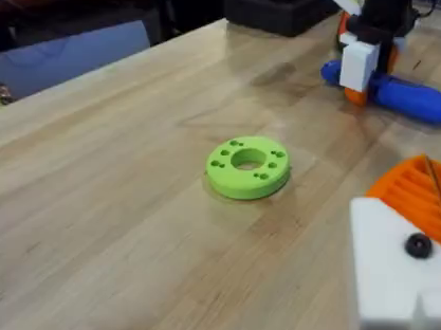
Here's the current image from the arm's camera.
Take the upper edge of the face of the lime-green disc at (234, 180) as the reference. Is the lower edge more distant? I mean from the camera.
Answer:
No.
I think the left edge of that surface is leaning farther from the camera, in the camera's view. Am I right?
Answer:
Yes.
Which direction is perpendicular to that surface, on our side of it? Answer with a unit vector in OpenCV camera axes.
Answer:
(-0.15, -0.76, -0.64)
